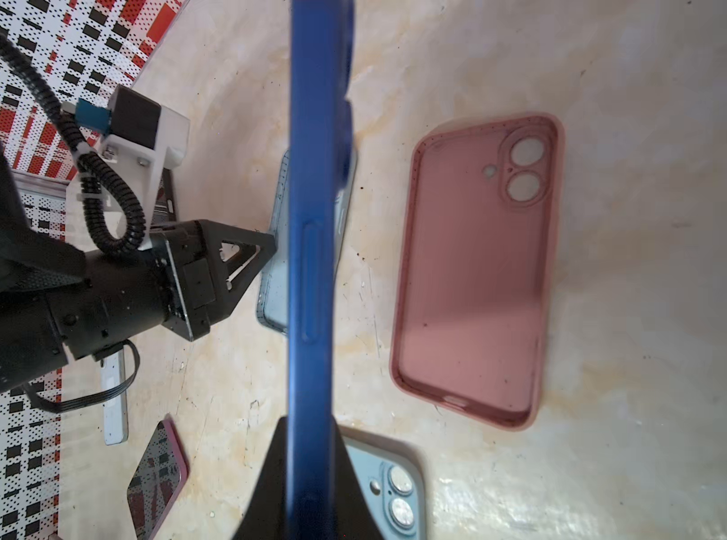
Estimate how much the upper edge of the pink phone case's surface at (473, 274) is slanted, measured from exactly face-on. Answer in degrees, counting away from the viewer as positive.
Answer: 3
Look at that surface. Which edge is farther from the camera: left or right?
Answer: The left edge.
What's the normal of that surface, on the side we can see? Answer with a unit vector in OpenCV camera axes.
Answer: x=-0.48, y=-0.07, z=-0.87
